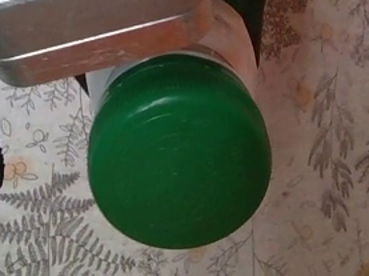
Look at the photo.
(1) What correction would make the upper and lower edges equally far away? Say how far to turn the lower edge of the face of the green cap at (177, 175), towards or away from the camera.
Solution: turn it 39 degrees towards the camera
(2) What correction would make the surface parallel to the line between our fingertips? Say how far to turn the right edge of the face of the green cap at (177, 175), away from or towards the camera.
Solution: turn it 2 degrees towards the camera
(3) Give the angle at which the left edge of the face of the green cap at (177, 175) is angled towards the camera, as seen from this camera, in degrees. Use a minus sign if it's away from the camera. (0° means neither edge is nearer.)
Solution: 3
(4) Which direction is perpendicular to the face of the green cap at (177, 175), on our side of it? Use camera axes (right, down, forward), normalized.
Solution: (0.05, 0.58, -0.81)
